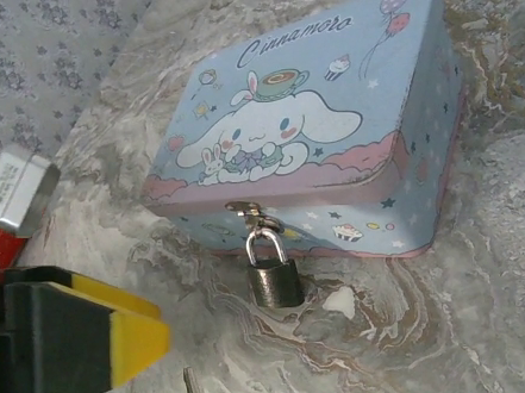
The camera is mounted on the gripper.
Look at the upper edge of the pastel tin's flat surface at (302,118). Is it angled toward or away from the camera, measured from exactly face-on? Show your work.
Normal (right, down, forward): (-0.54, -0.54, -0.65)
Result: Away.
